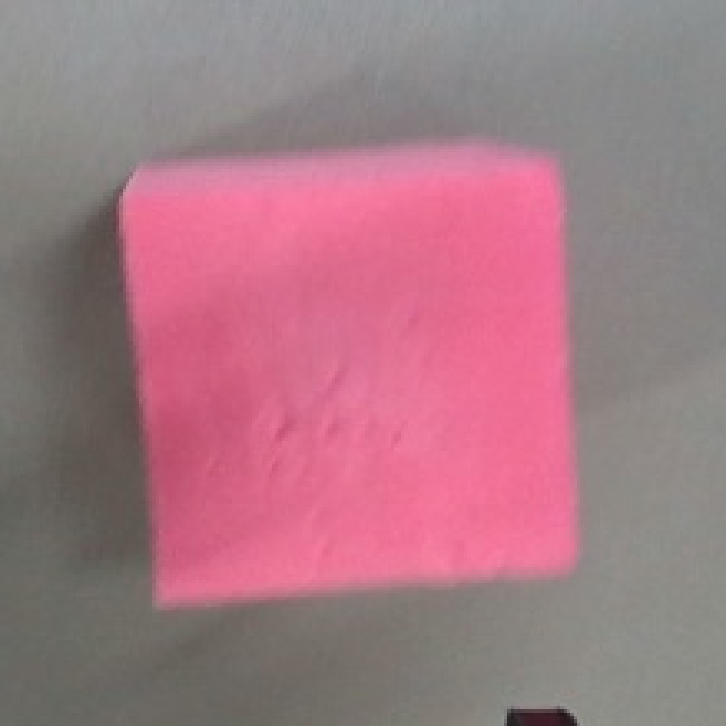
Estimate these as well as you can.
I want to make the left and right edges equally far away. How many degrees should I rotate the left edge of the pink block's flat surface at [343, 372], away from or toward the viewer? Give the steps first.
Normal (right, down, forward): x=0.11, y=0.20, z=-0.97
Result: Turn it 6° away from the viewer
